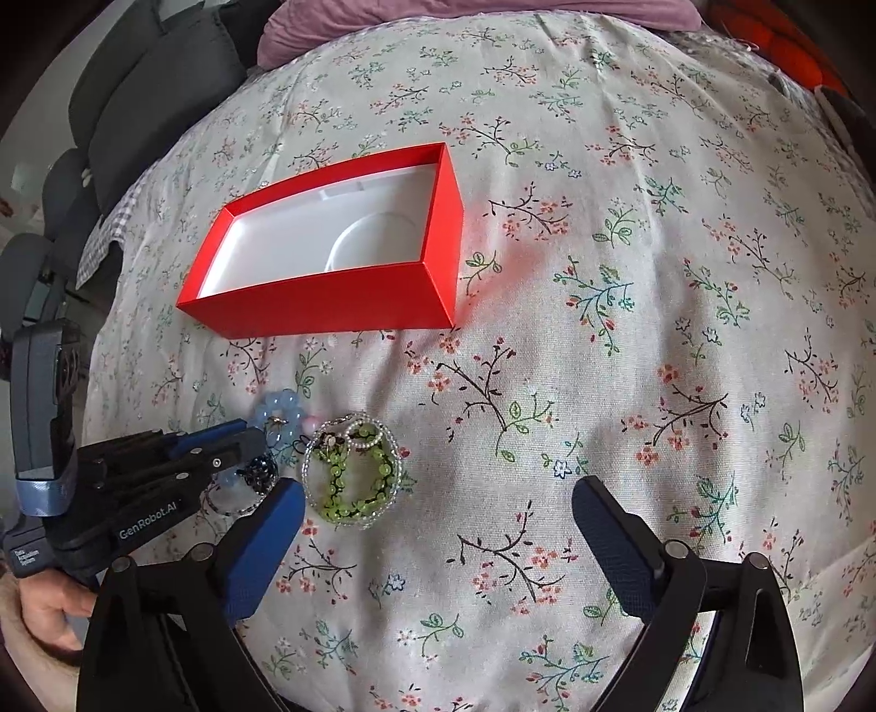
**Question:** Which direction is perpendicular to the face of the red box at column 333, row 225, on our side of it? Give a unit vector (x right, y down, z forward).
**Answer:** [-0.26, -0.26, -0.93]

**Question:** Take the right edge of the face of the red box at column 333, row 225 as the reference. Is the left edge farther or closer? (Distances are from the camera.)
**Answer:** farther

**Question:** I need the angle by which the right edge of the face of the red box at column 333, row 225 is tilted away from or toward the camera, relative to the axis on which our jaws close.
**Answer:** 15° toward the camera

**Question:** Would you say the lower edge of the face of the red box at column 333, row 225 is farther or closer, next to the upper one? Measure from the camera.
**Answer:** closer

